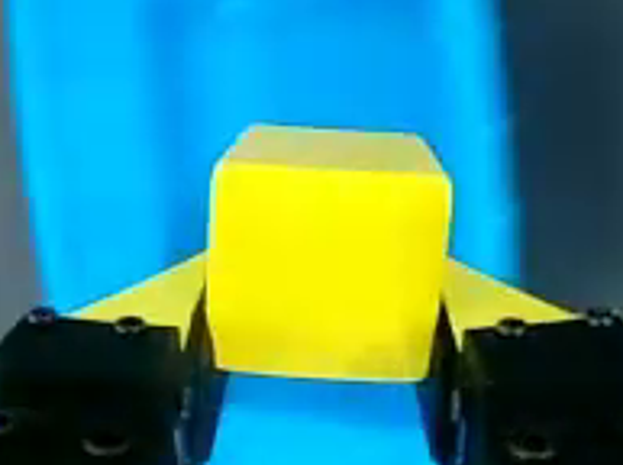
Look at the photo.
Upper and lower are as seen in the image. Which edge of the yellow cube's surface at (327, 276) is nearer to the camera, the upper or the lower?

The upper edge.

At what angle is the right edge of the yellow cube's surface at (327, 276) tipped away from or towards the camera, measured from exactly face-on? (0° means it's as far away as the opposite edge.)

Towards the camera by 3 deg.

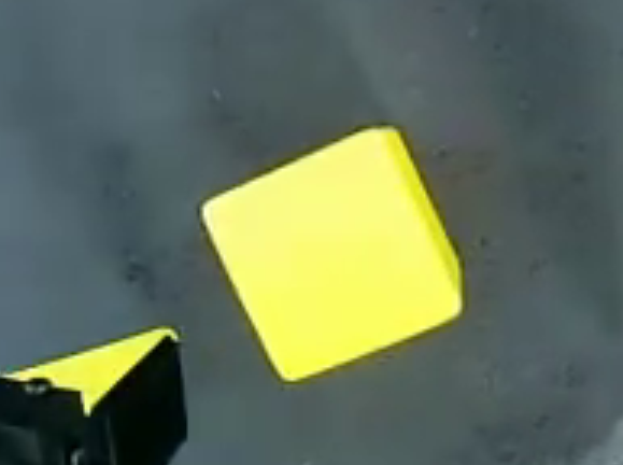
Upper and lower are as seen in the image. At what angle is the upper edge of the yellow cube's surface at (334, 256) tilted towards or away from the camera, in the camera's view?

Towards the camera by 14 deg.

